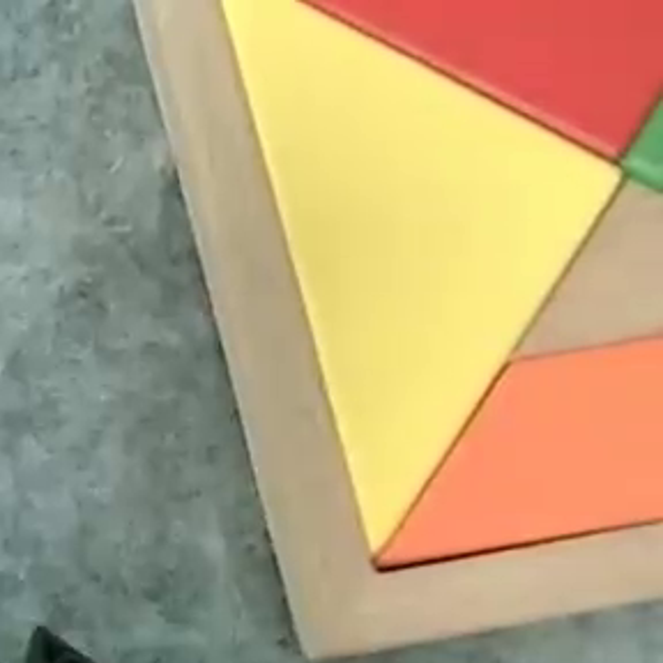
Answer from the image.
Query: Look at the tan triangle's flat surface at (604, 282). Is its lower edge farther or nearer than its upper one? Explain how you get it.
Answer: Normal (right, down, forward): (0.24, -0.37, -0.90)
Result: Nearer
